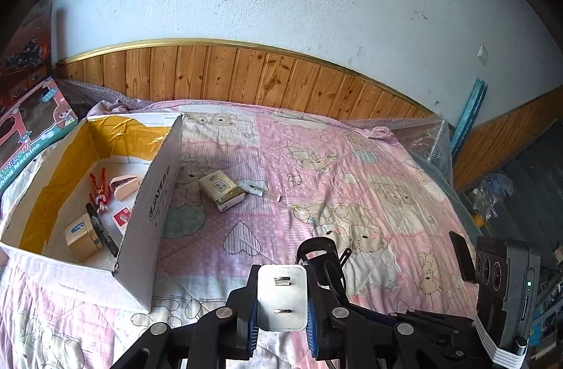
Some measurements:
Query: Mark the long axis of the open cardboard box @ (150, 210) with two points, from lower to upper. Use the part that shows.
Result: (130, 306) and (187, 118)
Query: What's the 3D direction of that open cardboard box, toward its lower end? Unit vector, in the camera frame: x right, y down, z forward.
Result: (0.11, 0.70, -0.70)
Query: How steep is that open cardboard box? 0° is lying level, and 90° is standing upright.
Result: 3°
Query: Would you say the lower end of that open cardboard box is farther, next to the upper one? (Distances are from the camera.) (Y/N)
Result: N
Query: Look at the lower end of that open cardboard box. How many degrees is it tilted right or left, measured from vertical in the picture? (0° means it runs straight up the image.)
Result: left by 17°
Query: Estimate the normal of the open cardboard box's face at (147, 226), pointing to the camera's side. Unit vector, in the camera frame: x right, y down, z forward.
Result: (0.96, 0.11, 0.26)
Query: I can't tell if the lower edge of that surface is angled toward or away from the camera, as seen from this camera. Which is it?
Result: away
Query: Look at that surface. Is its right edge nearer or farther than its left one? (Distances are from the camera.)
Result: farther
